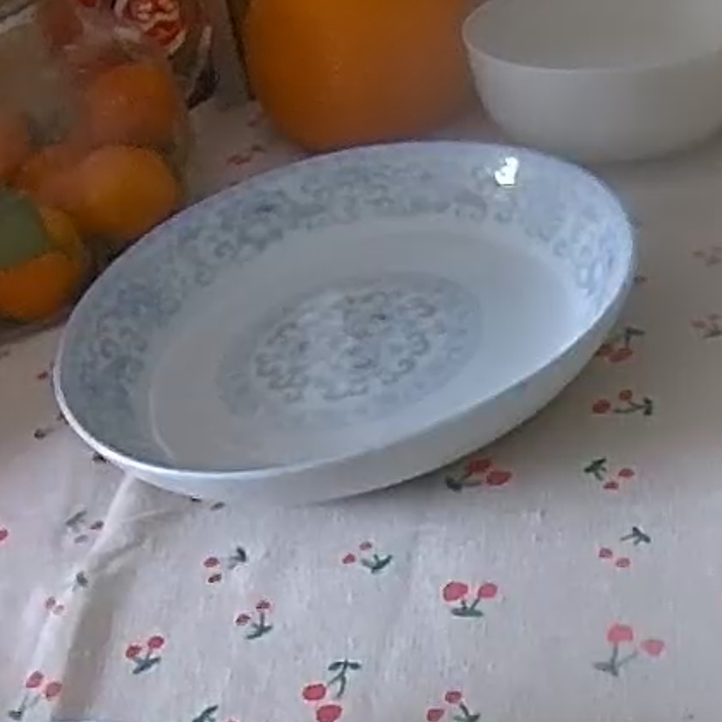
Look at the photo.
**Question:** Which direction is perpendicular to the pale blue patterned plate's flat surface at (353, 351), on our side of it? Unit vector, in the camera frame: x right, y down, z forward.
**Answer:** (-0.24, -0.80, -0.55)

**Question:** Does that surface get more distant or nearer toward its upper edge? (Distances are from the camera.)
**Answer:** More distant

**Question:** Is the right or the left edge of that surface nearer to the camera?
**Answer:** The right edge

